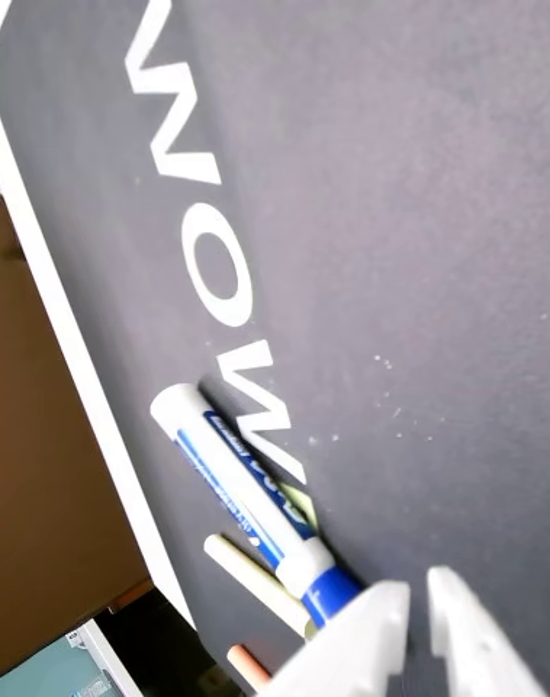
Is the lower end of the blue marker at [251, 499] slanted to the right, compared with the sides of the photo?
yes

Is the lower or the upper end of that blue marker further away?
upper

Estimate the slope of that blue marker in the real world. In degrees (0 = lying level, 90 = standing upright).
1 deg

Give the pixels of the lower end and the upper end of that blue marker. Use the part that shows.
[340, 610] and [164, 390]

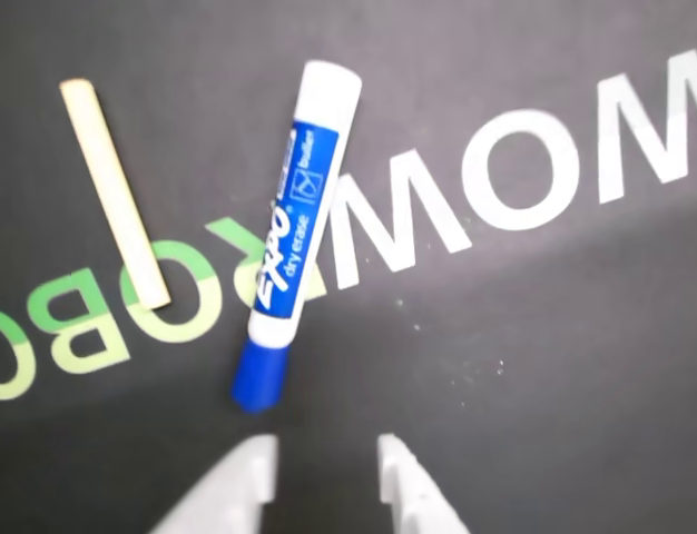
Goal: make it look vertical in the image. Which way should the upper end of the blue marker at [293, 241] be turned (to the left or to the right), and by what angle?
turn it 13 deg left

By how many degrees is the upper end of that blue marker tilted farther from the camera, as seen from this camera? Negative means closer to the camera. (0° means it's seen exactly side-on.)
-12

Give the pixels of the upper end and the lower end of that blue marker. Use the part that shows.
[335, 64] and [252, 412]

